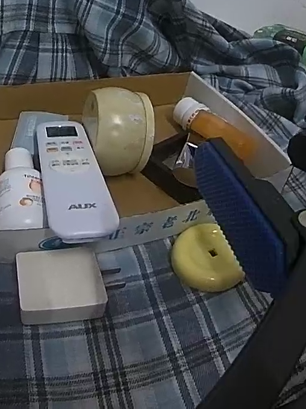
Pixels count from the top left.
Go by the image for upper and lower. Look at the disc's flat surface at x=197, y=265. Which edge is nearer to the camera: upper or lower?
The lower edge.
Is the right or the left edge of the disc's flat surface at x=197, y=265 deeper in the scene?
The right edge.
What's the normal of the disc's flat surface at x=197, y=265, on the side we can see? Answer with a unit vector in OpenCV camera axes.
(0.20, -0.68, -0.71)
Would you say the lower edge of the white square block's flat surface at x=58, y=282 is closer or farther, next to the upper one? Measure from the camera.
Closer.
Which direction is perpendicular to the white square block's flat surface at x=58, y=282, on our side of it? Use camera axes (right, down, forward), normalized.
(0.18, -0.68, -0.71)
